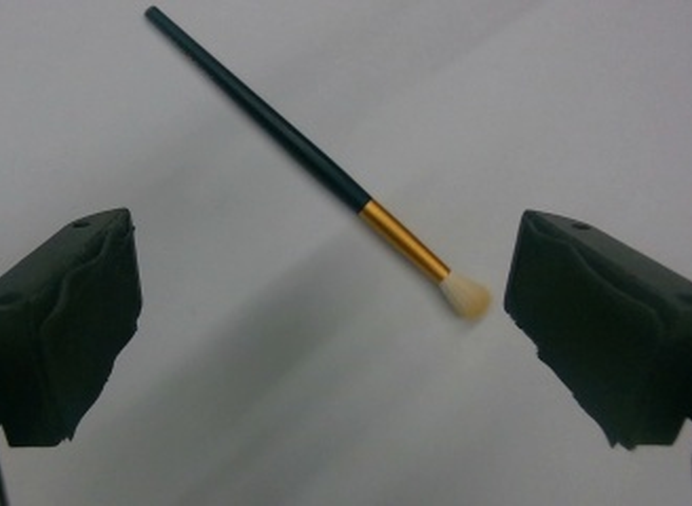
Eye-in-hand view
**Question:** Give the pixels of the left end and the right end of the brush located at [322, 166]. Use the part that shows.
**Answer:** [147, 9] and [483, 313]

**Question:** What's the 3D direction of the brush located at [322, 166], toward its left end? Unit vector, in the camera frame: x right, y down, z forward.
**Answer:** x=-0.73, y=-0.68, z=0.01

